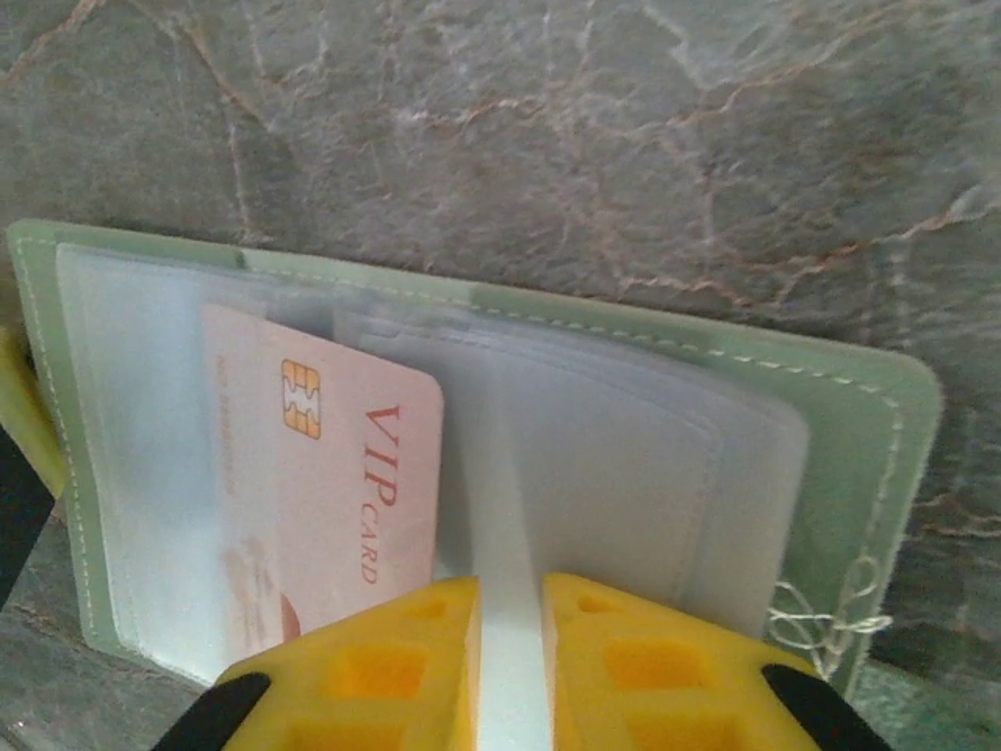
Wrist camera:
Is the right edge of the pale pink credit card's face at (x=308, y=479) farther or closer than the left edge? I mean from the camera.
Closer
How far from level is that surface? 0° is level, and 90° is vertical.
2 degrees
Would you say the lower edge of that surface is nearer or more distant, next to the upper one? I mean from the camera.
More distant
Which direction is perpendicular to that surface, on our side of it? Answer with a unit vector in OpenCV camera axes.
x=-0.45, y=0.23, z=-0.86
